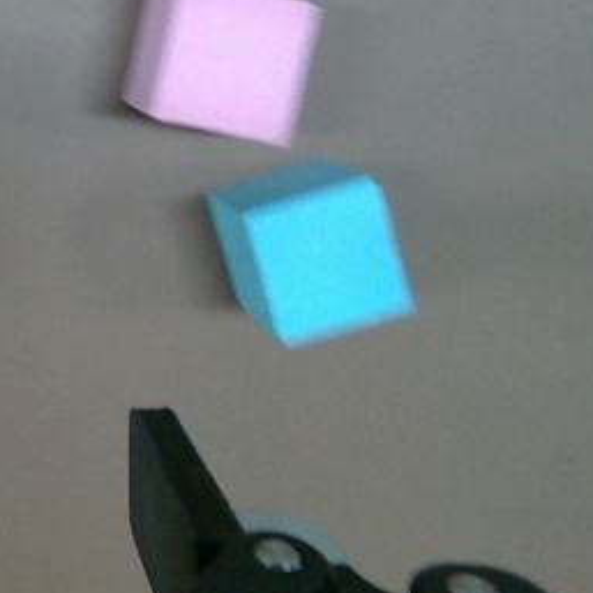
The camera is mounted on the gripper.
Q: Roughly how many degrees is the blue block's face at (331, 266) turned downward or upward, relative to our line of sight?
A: 16° down
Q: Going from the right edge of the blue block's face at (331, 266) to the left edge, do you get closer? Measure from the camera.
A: yes
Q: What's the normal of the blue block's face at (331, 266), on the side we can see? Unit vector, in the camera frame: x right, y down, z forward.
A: x=0.34, y=0.28, z=-0.90
